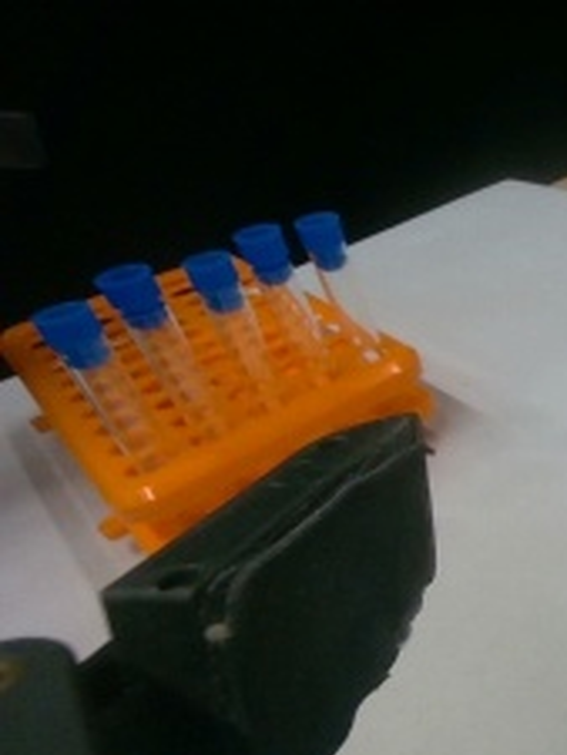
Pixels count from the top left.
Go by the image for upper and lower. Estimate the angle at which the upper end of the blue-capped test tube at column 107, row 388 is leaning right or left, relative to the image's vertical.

32° left

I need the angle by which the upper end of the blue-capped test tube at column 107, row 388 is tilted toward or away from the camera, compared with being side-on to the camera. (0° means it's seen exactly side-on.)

35° toward

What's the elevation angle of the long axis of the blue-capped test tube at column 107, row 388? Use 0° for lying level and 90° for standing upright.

75°

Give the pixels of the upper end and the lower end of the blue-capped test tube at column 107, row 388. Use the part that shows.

column 55, row 305 and column 155, row 466

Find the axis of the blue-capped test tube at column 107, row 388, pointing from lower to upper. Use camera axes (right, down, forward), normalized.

x=-0.25, y=-0.75, z=-0.61

